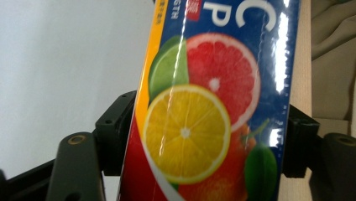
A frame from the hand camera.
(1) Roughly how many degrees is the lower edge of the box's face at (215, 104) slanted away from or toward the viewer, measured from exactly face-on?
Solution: toward by 5 degrees
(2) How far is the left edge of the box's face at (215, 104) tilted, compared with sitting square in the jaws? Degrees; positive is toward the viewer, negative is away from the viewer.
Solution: -3
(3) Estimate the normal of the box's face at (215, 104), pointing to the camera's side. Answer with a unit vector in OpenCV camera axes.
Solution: (-0.05, -0.11, -0.99)
